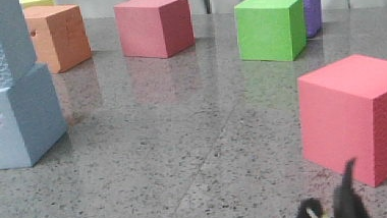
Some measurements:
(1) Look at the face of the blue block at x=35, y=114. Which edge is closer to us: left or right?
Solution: Left.
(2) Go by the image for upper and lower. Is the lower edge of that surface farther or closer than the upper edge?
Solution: Closer.
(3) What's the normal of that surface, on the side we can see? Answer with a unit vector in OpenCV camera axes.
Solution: (0.95, -0.11, -0.28)
